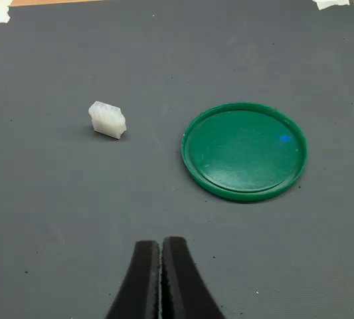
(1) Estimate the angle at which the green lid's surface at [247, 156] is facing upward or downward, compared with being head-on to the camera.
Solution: Upward by 40°.
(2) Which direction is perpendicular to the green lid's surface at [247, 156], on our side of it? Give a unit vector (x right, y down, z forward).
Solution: (-0.07, -0.63, -0.77)
